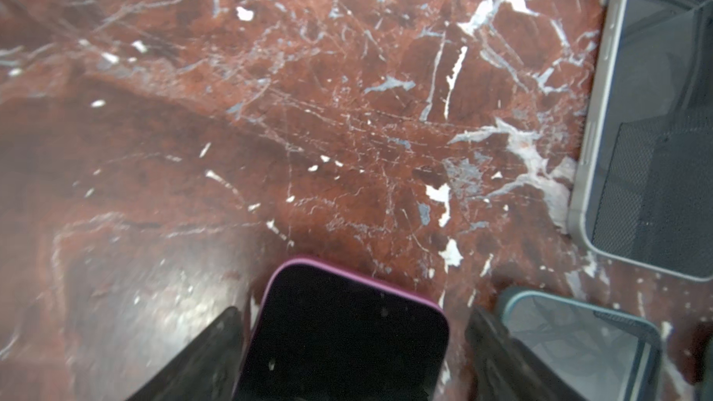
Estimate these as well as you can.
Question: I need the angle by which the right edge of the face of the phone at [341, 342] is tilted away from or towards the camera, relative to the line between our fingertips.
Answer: Away by 5 degrees.

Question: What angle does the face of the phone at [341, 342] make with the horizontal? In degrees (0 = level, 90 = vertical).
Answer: 1 degree.

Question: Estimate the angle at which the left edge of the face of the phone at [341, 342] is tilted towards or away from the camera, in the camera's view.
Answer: Towards by 4 degrees.

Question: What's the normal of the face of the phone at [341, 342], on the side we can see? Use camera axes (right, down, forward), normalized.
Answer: x=0.11, y=0.06, z=-0.99

